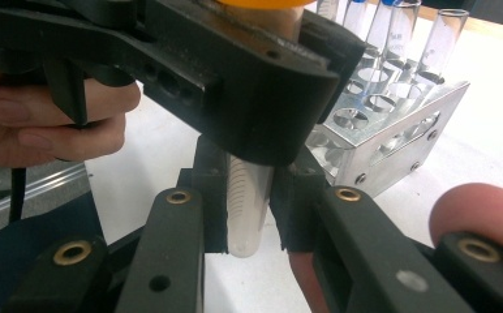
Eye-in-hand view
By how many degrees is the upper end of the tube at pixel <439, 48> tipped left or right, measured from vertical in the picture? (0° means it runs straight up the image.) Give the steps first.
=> Ends: upper <455, 9>; lower <425, 82>
Result: 22 degrees right
